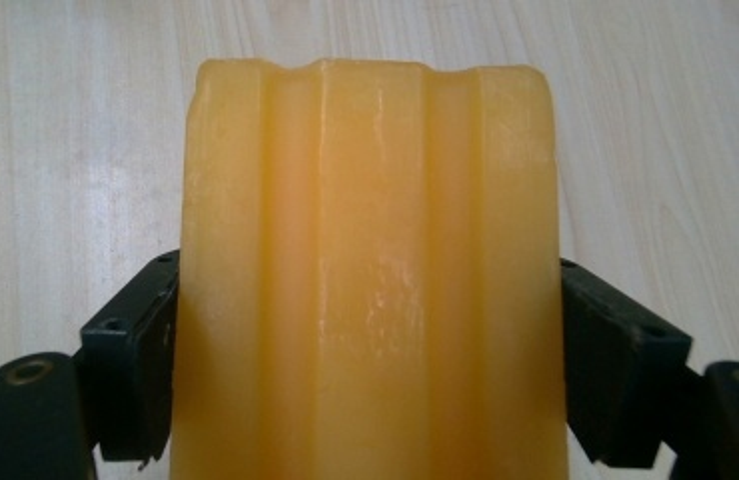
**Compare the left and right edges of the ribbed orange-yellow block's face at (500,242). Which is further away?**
The right edge

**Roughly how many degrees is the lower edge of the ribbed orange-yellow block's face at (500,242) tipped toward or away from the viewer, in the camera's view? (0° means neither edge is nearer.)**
Toward the viewer by 5 deg

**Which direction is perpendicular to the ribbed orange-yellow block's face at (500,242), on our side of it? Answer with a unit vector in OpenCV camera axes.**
[0.12, -0.09, -0.99]

